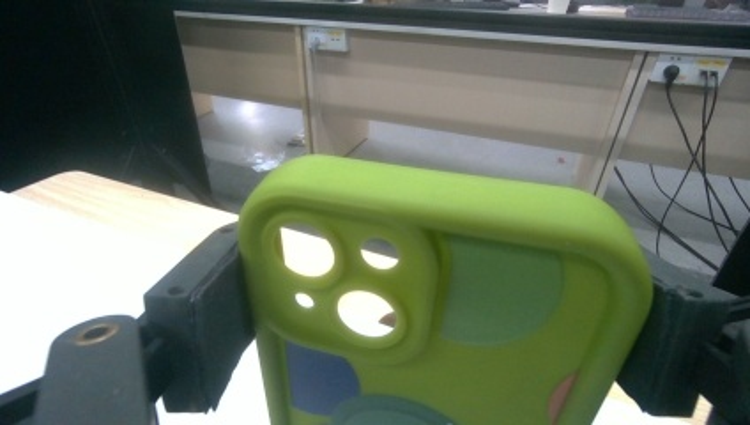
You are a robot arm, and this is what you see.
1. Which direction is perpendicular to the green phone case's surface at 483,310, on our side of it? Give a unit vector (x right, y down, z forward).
x=-0.22, y=0.39, z=-0.89
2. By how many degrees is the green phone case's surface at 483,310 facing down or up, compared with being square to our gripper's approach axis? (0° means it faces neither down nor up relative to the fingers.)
6° down.
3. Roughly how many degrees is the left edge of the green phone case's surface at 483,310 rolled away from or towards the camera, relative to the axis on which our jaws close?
13° away from the camera.
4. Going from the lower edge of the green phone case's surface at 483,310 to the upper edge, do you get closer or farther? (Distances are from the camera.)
Closer.
